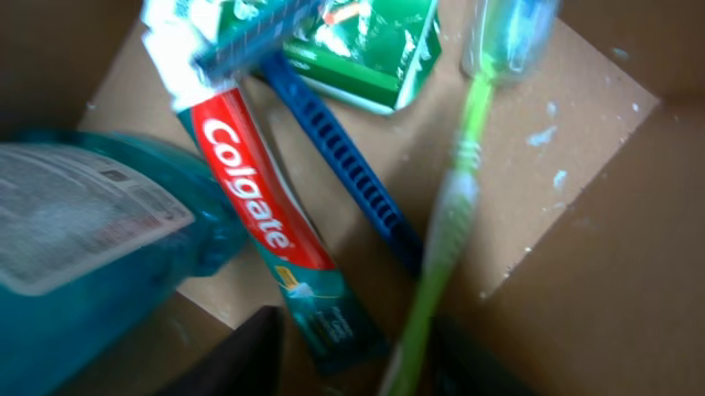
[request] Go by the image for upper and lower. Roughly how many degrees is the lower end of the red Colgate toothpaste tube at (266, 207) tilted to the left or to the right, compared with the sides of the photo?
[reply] 31° right
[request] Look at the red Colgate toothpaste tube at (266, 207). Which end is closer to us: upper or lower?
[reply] upper
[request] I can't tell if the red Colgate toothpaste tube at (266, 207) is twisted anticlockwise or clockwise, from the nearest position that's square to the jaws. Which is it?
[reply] anticlockwise
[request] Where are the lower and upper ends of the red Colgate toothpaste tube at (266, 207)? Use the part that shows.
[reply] (363, 368) and (159, 28)
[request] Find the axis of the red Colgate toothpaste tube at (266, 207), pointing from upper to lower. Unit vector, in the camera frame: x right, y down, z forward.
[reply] x=0.43, y=0.85, z=0.31
